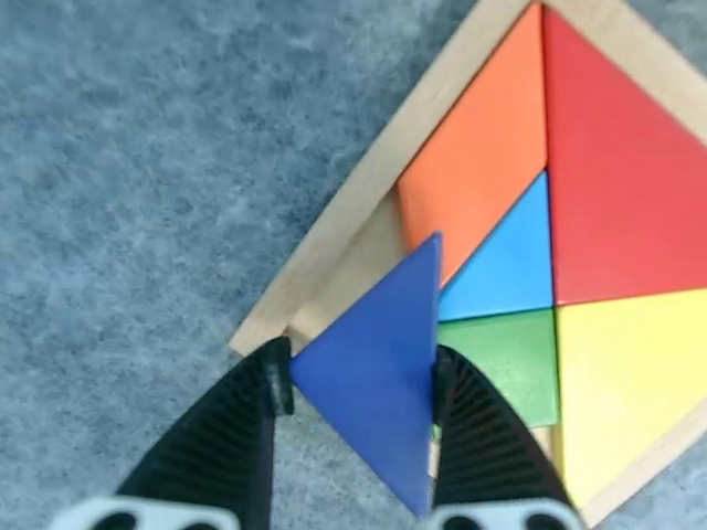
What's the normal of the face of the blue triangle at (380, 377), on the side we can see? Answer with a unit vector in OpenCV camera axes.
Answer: [-0.09, 0.06, -0.99]
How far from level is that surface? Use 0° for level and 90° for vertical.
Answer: 15 degrees
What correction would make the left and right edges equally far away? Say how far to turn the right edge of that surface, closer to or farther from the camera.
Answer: Turn it 2 degrees farther from the camera
